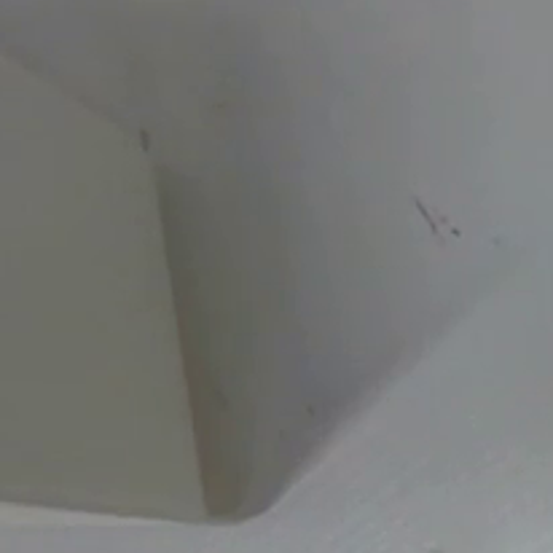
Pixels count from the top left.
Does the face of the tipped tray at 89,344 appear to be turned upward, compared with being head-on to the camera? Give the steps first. Normal (right, down, forward): [0.88, -0.21, -0.42]
Result: yes
